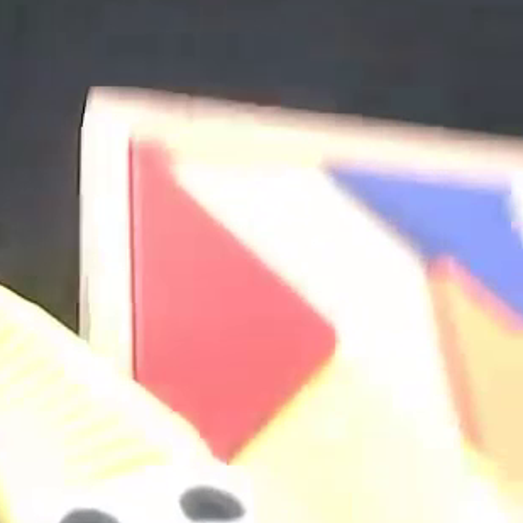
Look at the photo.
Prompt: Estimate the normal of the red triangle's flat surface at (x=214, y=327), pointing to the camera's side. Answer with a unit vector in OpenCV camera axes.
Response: x=0.39, y=-0.37, z=-0.84

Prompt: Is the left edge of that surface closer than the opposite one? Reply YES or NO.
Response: YES

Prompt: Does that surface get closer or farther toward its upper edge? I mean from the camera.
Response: Farther

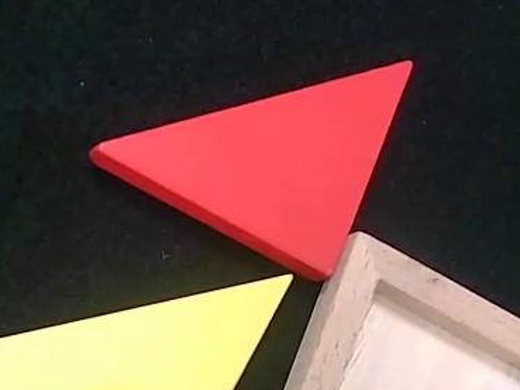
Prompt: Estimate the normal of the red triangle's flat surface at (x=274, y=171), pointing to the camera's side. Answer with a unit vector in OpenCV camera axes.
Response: x=0.42, y=-0.28, z=-0.86

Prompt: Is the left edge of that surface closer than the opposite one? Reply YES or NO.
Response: YES

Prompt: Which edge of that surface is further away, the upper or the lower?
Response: The upper edge

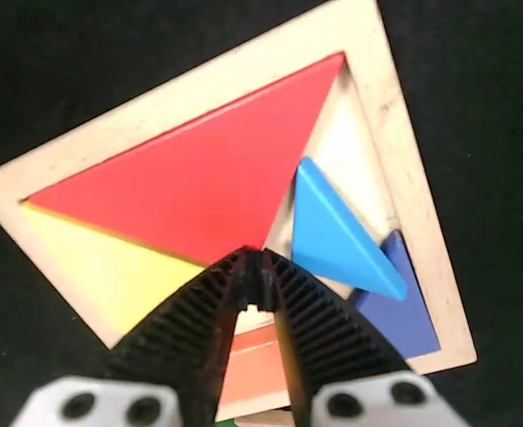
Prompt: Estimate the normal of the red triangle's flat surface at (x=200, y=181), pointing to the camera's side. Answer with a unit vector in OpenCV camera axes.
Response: x=-0.06, y=0.50, z=-0.87

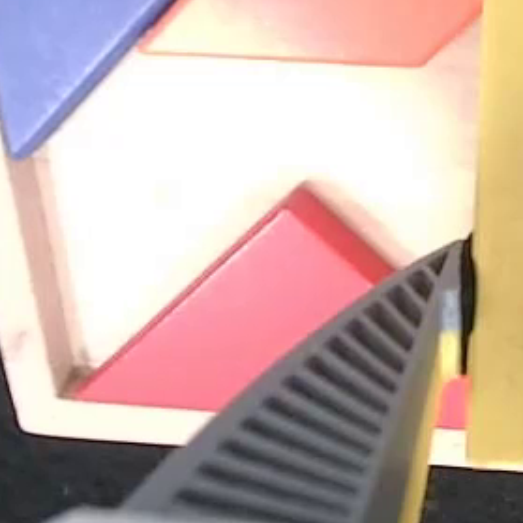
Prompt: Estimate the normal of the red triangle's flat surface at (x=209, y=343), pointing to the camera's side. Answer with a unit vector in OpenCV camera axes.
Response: x=-0.32, y=0.48, z=-0.81

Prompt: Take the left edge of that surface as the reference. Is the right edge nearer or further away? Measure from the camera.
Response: Nearer

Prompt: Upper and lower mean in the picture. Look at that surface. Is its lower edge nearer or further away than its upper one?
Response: Further away

